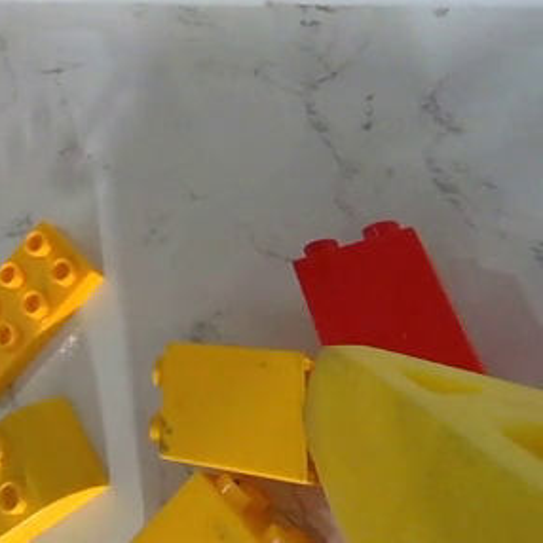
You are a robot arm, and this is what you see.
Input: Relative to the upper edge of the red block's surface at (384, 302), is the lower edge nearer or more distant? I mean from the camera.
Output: nearer
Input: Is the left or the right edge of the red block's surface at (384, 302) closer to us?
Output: right
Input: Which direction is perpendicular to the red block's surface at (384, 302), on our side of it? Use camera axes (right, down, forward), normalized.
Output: x=-0.26, y=-0.25, z=-0.93
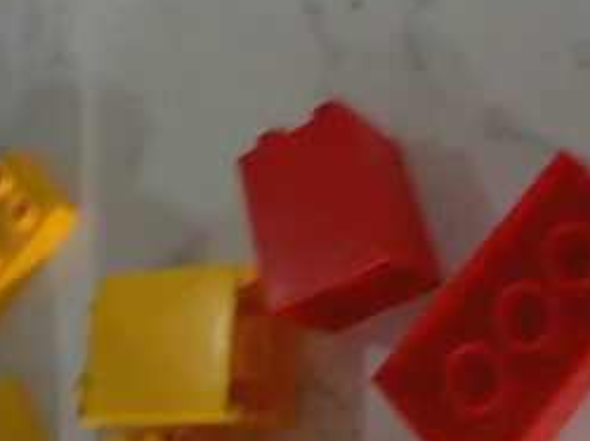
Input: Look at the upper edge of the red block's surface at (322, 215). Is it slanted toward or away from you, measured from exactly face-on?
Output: away
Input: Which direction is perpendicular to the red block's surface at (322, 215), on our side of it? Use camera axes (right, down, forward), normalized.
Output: x=-0.50, y=-0.23, z=-0.84
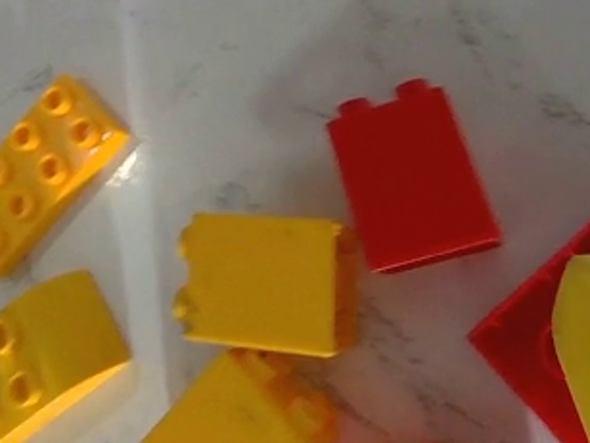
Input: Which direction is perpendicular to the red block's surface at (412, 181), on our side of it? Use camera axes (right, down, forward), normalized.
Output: x=-0.25, y=-0.08, z=-0.97
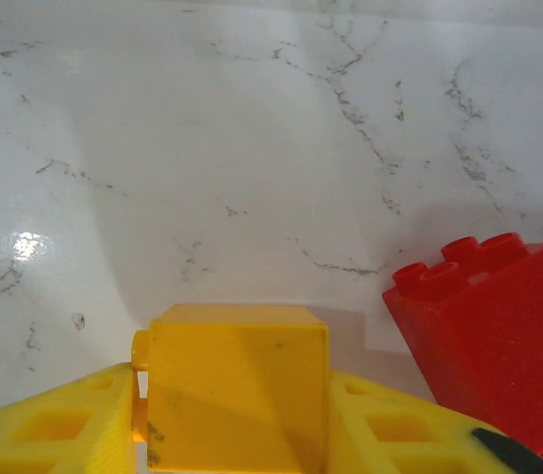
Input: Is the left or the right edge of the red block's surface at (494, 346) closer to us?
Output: left
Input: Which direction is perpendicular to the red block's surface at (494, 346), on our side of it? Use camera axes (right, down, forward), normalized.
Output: x=0.08, y=-0.06, z=-0.99
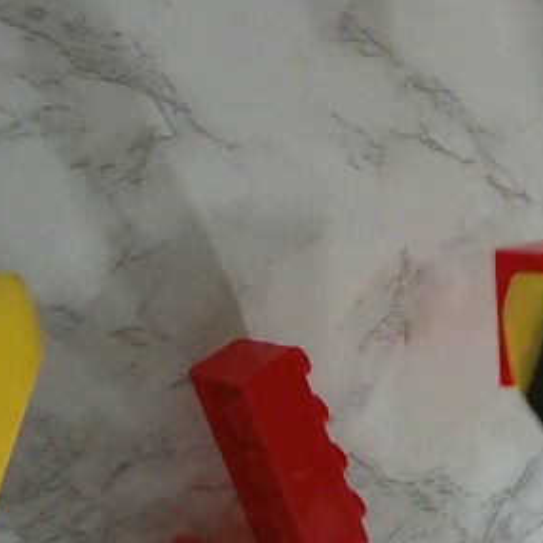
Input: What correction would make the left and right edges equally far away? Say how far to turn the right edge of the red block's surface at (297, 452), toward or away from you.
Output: turn it 34° toward me
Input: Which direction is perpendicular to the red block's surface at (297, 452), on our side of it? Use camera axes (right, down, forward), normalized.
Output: x=0.52, y=0.01, z=-0.85
